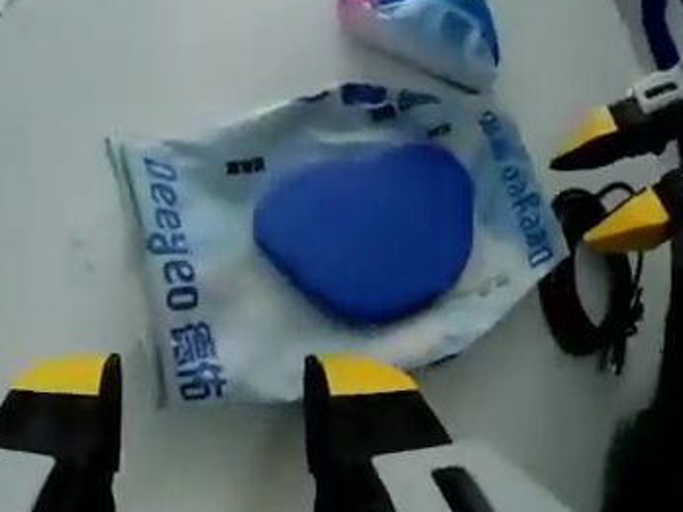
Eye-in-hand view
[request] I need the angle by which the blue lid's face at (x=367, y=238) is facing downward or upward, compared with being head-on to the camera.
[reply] 16 degrees up
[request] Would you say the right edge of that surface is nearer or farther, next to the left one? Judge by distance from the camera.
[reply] Farther
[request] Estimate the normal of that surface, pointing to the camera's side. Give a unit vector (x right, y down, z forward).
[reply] x=0.34, y=-0.20, z=-0.92
